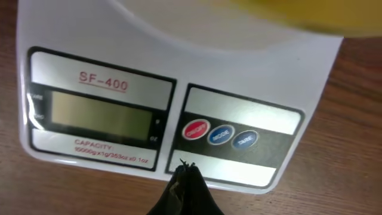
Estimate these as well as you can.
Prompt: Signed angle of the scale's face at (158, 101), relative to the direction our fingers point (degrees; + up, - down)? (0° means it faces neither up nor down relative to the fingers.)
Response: 7

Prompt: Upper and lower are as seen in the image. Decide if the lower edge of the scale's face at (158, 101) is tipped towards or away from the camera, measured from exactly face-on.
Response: away

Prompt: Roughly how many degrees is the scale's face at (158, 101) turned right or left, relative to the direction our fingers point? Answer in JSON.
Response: {"direction": "right", "degrees": 4}

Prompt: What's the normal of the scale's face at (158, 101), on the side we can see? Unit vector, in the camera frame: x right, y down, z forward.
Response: [0.07, 0.33, -0.94]

